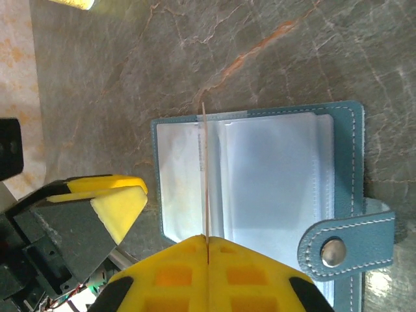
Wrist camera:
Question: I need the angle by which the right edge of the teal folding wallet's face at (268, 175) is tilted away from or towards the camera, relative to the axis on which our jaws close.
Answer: 44° towards the camera.

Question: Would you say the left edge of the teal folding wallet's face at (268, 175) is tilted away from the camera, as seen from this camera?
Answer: Yes.

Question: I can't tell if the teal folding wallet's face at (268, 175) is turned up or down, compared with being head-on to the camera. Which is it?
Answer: Down.

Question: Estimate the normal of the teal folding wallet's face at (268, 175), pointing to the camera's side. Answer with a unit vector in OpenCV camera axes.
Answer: [-0.71, 0.11, -0.70]

